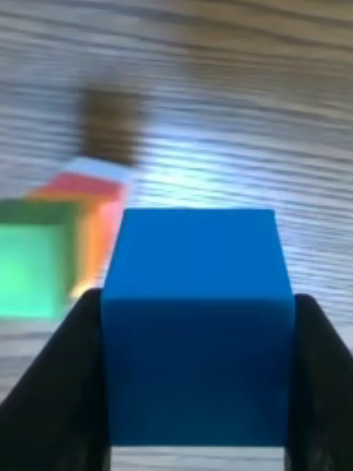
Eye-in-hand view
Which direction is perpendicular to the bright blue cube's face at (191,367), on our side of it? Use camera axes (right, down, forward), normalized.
[-0.03, 0.36, -0.93]
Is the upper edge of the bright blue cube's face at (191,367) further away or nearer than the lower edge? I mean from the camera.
Nearer.
